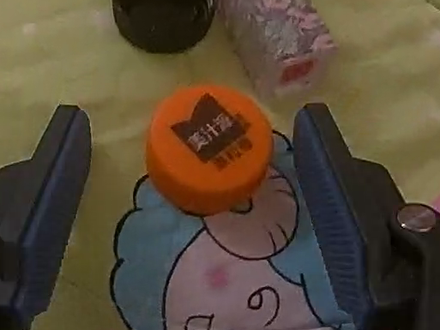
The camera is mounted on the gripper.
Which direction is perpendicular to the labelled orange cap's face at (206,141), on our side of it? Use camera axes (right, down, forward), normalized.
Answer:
[0.13, -0.34, -0.93]
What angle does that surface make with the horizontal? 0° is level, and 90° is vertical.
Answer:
5 deg.
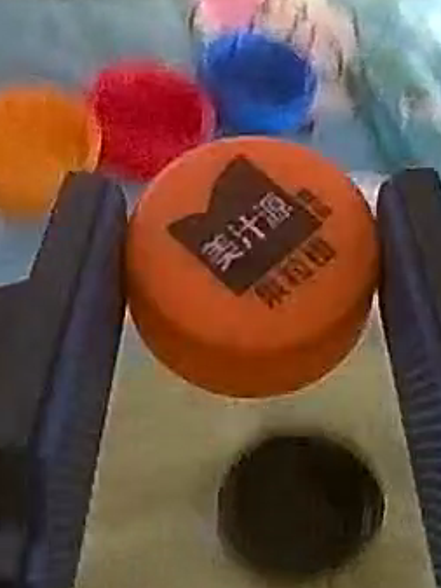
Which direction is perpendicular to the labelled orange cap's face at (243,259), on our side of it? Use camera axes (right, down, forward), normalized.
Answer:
[0.00, -0.44, -0.90]
